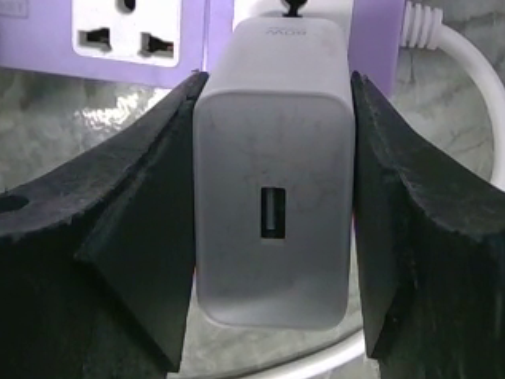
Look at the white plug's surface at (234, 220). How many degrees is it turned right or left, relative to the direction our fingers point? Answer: left by 1 deg
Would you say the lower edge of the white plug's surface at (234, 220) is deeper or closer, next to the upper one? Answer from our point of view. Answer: deeper
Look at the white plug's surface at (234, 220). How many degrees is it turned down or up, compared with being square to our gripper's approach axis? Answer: up by 40 deg
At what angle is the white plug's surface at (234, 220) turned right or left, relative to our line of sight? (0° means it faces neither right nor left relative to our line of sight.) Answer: left by 8 deg
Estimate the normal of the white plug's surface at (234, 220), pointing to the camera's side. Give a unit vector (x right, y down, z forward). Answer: x=-0.09, y=0.44, z=-0.89
